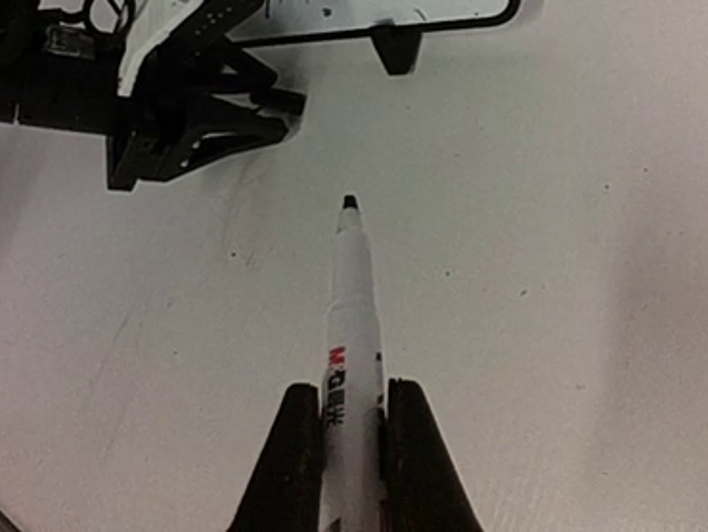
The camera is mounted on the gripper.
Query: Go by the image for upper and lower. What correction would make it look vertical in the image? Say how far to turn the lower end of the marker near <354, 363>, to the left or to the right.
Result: Turn it to the right by 1°.
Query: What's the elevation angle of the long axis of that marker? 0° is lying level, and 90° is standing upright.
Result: 32°.
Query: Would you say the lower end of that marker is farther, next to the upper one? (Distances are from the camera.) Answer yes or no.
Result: No.
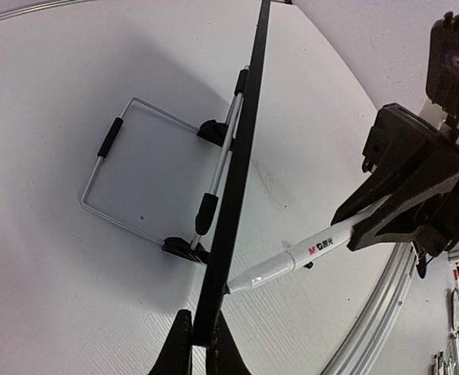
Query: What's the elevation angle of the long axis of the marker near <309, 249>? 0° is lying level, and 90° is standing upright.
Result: 16°.
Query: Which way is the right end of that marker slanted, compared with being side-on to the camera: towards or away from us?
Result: Away from us.
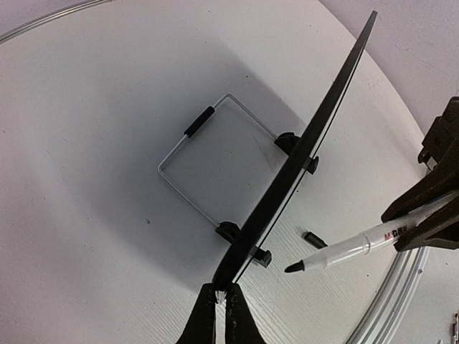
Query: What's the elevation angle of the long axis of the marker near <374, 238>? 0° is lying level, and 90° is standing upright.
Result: 23°.
